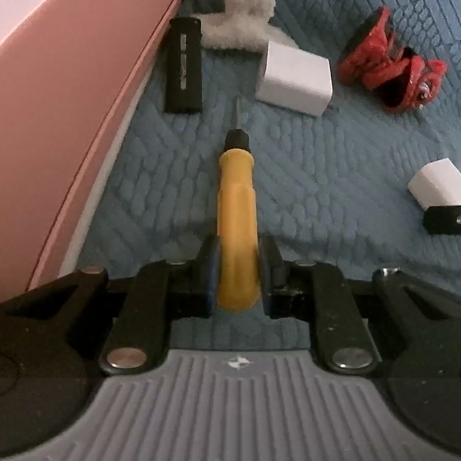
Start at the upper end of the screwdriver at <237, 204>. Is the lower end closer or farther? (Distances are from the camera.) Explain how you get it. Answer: Ends: lower <240, 311>; upper <235, 96>
Axis, upper to lower (right, down, forward): [0.00, 0.71, -0.70]
Result: closer
